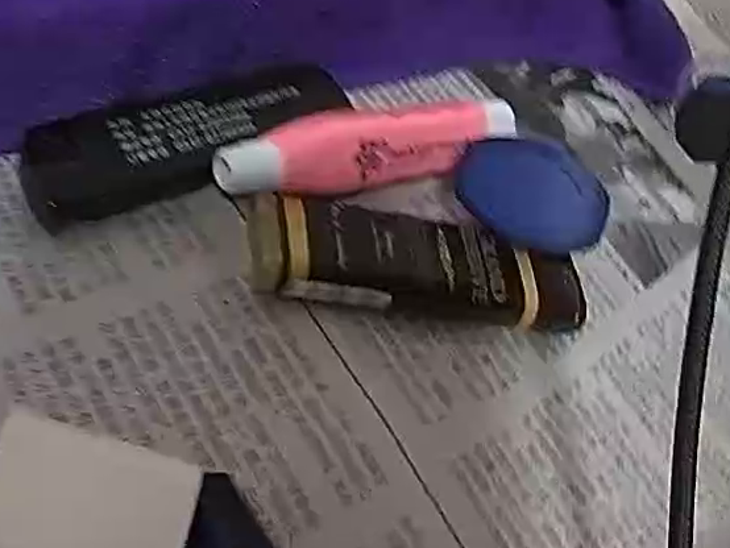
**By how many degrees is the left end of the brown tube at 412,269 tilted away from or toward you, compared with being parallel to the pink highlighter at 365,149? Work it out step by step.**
Ends: left 233,236; right 588,304
Axis, right to left (right, down, forward): x=-0.92, y=-0.16, z=-0.37
Other ends: left 213,176; right 515,123
Other axis, right to left: x=-0.77, y=0.20, z=-0.61
Result: away from me by 16 degrees

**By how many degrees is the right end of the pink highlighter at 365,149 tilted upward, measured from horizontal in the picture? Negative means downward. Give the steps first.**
Ends: right 515,123; left 213,176
Result: 10

